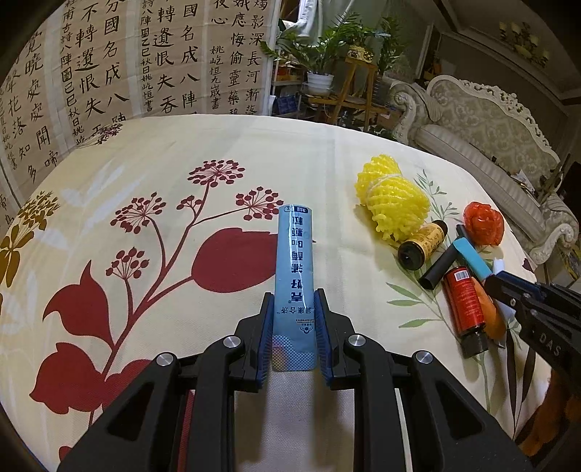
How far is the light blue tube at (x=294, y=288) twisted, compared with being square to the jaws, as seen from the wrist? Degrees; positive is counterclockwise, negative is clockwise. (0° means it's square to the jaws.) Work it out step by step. Ends: upper (x=295, y=204); lower (x=292, y=371)
Axis, lower to upper (right, down, forward): [0.02, -0.96, 0.27]
Fingers: [0.00, -0.23, 0.97]
Result: -1
